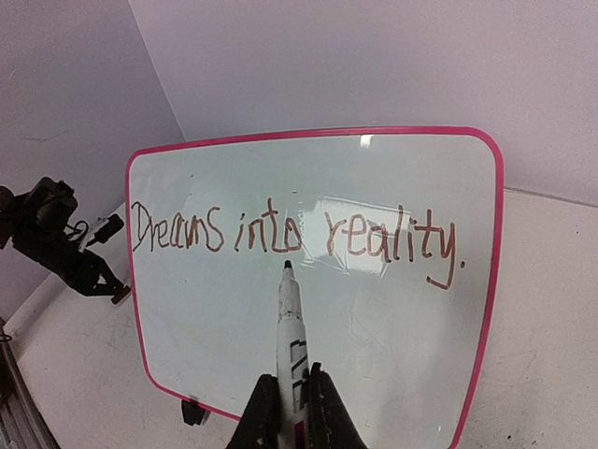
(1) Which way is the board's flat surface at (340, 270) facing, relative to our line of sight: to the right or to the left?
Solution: left
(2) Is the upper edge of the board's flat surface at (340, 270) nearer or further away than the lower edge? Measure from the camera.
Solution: nearer
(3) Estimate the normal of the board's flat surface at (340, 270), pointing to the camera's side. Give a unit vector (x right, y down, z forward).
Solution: [-0.36, 0.11, -0.93]
